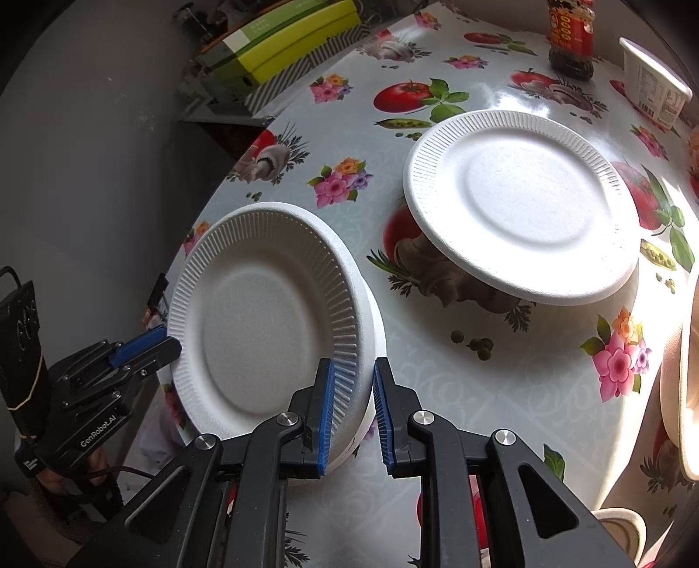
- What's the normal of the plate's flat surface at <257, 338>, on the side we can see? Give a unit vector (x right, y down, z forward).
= (-0.39, -0.15, -0.91)
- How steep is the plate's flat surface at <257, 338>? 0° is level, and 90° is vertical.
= 12 degrees
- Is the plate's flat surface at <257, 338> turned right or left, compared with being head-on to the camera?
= left
